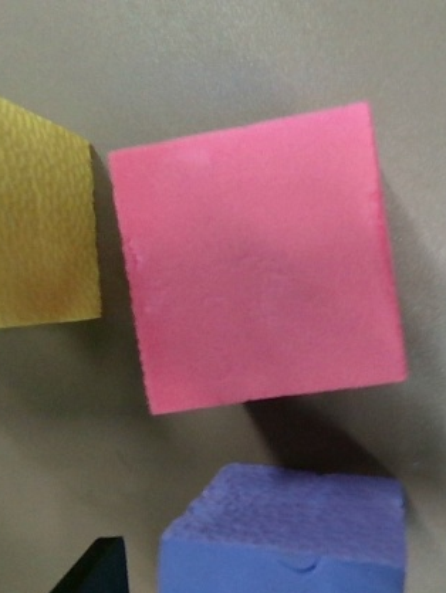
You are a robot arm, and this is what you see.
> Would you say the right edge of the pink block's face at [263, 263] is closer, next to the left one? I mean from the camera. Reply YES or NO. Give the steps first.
Normal (right, down, forward): (-0.29, 0.01, -0.96)
Result: YES
